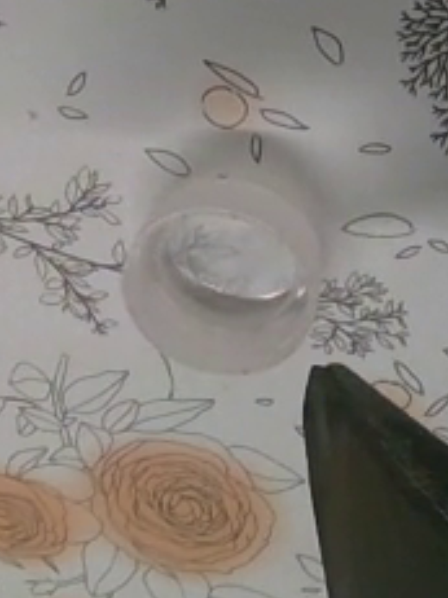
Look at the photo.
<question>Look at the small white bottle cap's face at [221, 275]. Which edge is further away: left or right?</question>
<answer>the left edge</answer>
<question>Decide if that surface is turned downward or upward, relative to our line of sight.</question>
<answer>downward</answer>
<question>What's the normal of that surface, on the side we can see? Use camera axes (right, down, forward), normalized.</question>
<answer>[-0.21, 0.53, -0.82]</answer>
